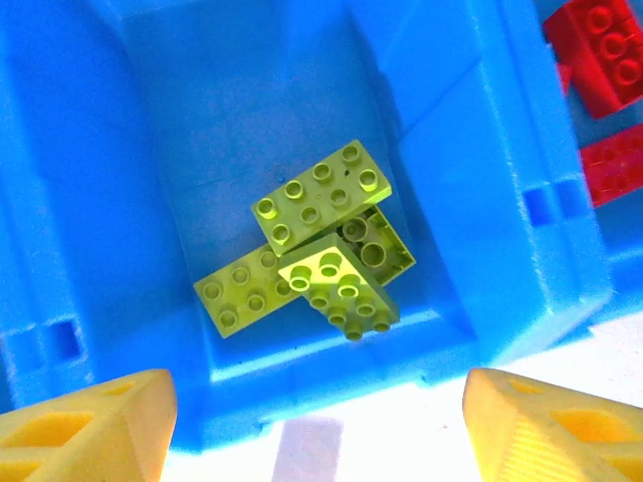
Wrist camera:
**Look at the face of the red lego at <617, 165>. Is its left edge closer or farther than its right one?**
closer

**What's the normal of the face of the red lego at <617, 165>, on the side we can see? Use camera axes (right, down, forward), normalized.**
(0.09, 0.01, -1.00)

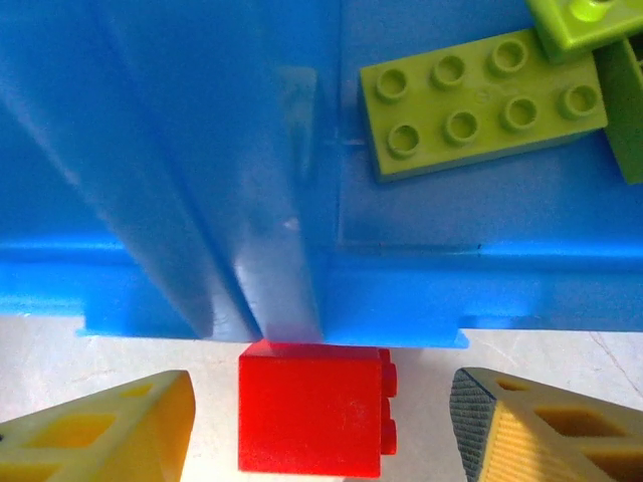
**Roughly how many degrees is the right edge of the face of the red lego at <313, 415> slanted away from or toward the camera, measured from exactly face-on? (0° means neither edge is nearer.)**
toward by 6 deg

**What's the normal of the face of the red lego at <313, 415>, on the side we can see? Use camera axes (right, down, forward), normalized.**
(-0.08, -0.04, -1.00)

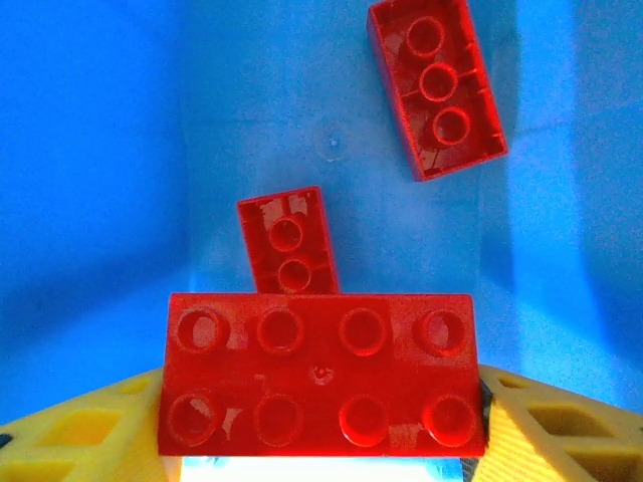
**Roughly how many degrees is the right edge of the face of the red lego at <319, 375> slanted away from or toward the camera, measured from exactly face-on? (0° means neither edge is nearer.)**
away by 1 deg

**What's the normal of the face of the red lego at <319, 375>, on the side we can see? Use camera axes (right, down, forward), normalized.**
(0.02, -0.22, -0.98)

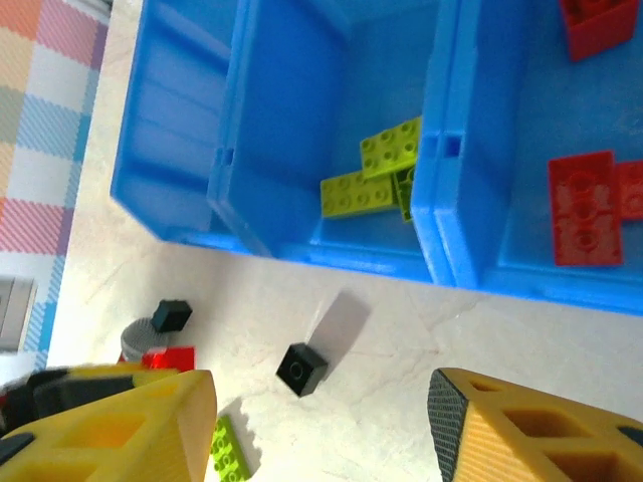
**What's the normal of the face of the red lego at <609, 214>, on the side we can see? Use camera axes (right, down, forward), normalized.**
(-0.54, -0.08, -0.84)

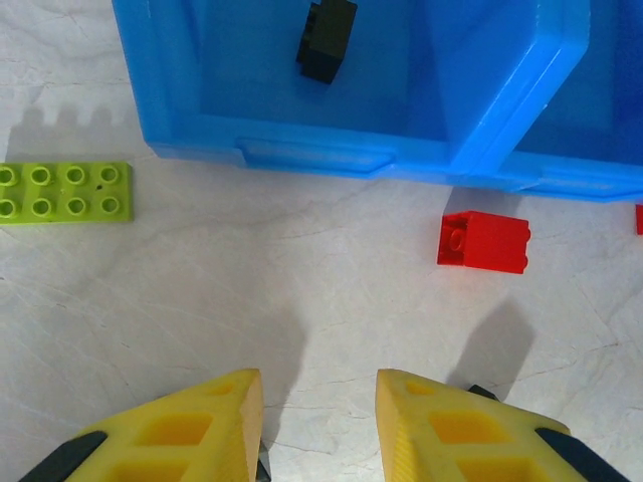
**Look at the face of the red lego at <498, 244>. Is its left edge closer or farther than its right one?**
closer

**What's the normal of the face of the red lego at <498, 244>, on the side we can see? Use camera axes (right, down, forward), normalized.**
(0.19, -0.03, -0.98)

